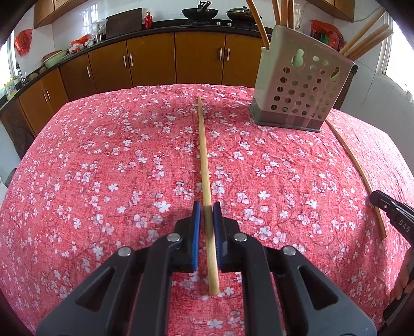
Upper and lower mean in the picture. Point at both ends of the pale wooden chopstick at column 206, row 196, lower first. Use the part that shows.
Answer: column 214, row 295 and column 199, row 96
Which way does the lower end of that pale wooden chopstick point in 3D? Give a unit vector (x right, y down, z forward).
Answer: [0.07, 0.78, -0.62]
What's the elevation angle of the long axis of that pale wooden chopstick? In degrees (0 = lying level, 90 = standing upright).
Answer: 0°.
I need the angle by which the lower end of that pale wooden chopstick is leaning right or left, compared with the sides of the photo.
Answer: Right by 4°.
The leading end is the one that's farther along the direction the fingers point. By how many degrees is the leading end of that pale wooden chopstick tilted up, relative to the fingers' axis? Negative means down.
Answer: 36
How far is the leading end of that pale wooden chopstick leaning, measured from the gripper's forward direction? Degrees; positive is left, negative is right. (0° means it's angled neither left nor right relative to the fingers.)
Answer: 4
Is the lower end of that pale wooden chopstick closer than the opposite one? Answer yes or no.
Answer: Yes.
